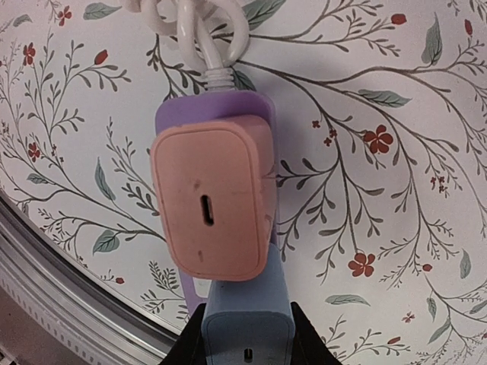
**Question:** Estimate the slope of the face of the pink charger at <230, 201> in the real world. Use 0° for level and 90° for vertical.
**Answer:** 3°.

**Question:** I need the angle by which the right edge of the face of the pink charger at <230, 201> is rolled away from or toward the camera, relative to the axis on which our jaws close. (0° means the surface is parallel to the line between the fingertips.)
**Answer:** Toward by 7°.

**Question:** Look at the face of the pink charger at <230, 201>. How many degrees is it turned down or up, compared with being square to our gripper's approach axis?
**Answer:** Up by 13°.

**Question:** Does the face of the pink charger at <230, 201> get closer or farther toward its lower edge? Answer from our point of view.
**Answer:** Farther.

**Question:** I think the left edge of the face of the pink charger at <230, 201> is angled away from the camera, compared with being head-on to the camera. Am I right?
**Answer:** Yes.

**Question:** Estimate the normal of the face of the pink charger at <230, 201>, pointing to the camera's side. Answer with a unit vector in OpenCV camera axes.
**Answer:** x=-0.13, y=0.21, z=-0.97

